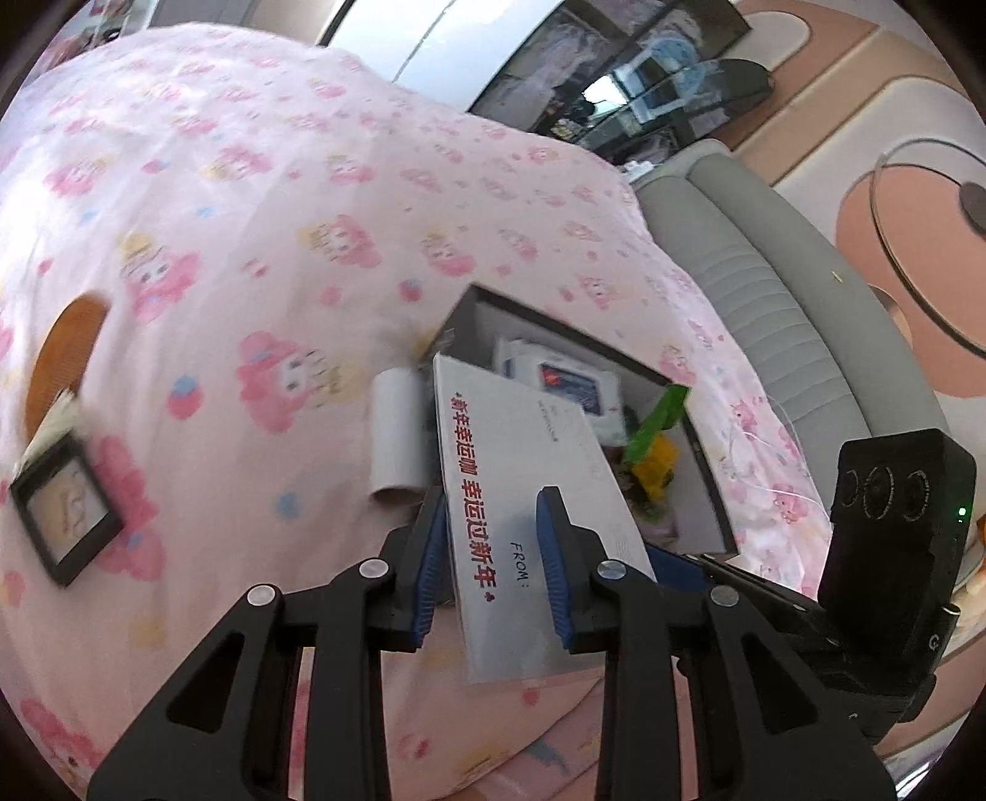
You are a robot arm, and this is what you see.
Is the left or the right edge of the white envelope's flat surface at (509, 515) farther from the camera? the right edge
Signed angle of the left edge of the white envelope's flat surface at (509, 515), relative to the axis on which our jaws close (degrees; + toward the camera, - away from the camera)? 25
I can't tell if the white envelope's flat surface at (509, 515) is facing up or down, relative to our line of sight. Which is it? up
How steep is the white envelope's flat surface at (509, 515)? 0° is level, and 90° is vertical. 15°
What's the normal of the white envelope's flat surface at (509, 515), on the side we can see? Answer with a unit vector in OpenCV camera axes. [0.44, -0.69, -0.58]
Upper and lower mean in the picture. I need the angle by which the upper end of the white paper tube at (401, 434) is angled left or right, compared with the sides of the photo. left by 1°
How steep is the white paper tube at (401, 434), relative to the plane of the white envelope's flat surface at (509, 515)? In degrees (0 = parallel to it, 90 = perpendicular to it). 11°
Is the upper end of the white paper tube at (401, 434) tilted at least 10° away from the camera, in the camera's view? yes
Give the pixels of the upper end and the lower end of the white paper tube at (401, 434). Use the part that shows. (400, 366) and (403, 503)
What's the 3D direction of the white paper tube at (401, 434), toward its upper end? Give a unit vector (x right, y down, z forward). [-0.14, -0.83, 0.54]
